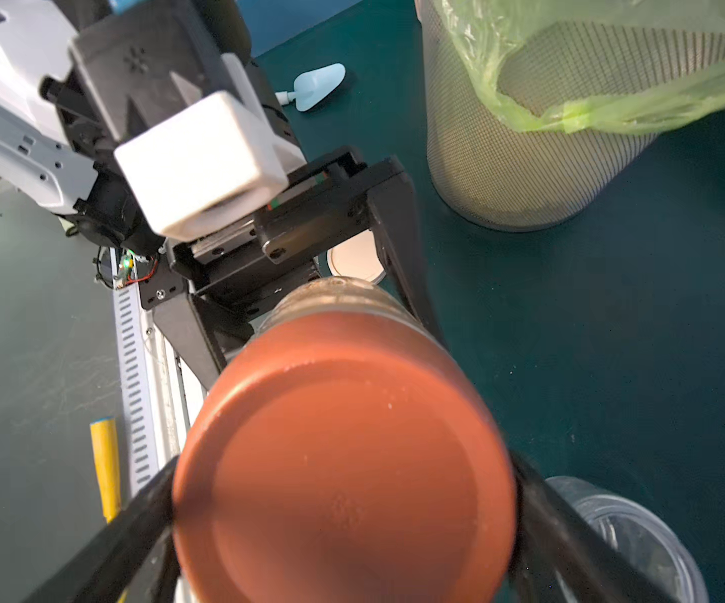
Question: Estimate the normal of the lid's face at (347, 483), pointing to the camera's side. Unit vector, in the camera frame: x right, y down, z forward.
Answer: (0.09, 0.20, -0.98)

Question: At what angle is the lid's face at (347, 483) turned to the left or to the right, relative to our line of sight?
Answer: 3 degrees to the right

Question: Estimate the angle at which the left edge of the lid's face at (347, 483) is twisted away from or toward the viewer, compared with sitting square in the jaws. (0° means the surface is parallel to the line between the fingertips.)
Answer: 1 degree toward the viewer

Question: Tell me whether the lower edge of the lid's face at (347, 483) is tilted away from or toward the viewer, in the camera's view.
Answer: away from the viewer

